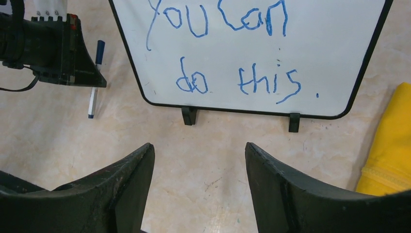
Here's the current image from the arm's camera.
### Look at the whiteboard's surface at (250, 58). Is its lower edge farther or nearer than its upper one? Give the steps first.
Normal (right, down, forward): [-0.28, 0.61, -0.74]
Result: Farther

